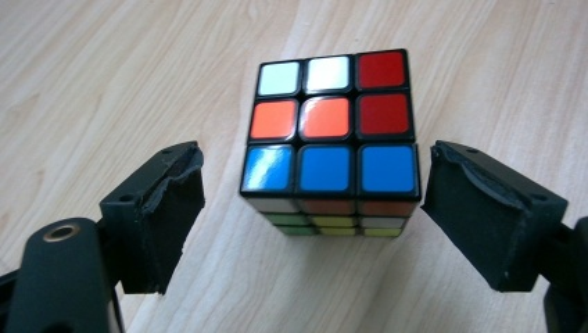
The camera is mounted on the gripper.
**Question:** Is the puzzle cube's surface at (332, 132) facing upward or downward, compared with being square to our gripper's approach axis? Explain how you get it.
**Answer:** Normal (right, down, forward): [-0.20, -0.39, -0.90]
Fingers: [0.00, -0.30, 0.95]
Result: up

